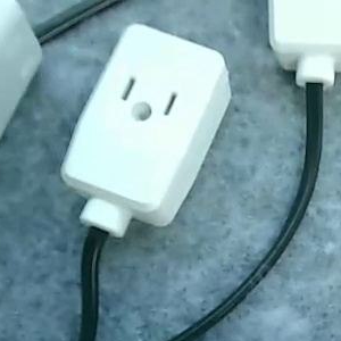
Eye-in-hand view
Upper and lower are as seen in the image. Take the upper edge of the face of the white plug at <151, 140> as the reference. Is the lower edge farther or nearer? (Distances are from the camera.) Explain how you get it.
Normal (right, down, forward): x=-0.19, y=-0.41, z=-0.89
Result: nearer

